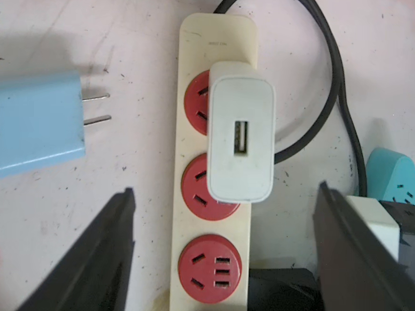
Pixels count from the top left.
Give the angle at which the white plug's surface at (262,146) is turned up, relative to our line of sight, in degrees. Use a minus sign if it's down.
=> -19
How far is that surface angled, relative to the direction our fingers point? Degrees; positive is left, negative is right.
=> -2
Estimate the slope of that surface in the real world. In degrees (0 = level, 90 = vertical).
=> 29 deg
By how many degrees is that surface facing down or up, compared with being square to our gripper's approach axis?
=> 27 deg up
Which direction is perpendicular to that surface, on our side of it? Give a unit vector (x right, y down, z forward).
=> (-0.02, 0.34, -0.94)
